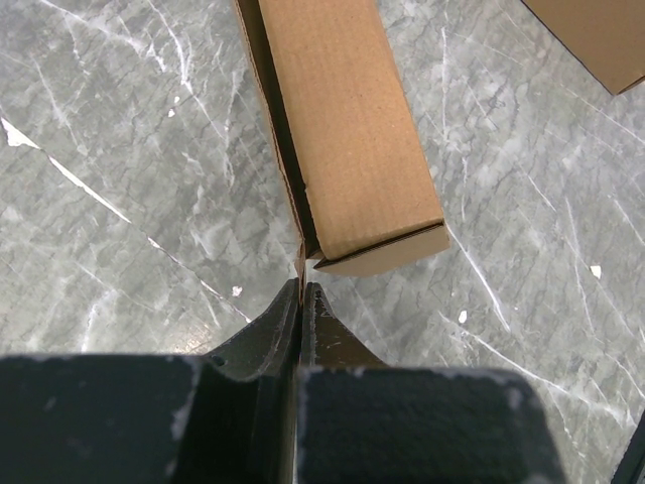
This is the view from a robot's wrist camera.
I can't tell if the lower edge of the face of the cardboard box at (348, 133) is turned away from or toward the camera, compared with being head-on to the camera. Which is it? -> Toward the camera
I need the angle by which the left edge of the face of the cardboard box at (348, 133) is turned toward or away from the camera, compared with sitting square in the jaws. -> 12° away from the camera
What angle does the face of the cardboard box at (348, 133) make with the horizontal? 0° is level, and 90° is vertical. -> 22°
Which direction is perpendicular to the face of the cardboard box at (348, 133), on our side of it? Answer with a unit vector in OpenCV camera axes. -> [-0.22, -0.11, -0.97]
